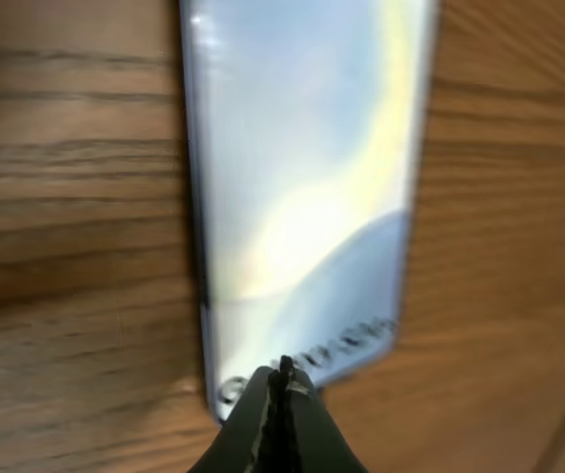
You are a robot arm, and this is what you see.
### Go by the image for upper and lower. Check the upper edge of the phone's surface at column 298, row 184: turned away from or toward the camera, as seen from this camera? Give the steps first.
Normal (right, down, forward): (0.53, 0.31, -0.79)
Result: toward

